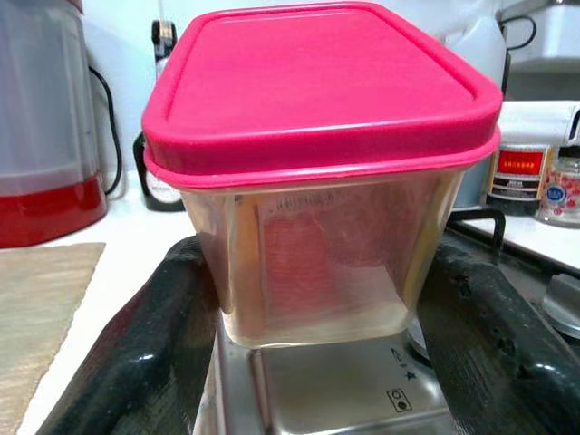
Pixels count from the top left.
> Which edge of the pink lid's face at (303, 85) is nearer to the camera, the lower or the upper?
Lower.
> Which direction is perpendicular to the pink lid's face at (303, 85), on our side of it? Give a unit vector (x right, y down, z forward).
x=-0.05, y=-0.77, z=-0.63
